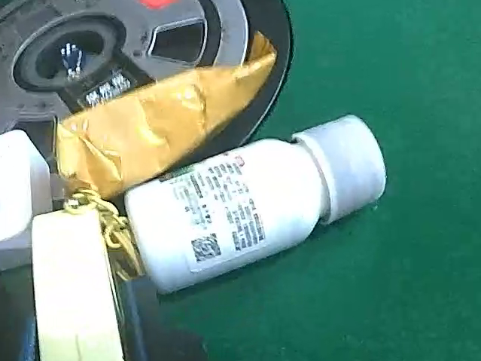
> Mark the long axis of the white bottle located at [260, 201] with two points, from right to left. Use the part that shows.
[379, 149] and [138, 248]
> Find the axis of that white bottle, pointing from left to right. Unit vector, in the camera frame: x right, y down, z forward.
(0.88, -0.33, 0.35)
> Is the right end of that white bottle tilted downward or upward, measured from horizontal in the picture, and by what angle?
up by 22°
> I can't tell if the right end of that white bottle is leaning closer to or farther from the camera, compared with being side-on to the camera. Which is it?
farther
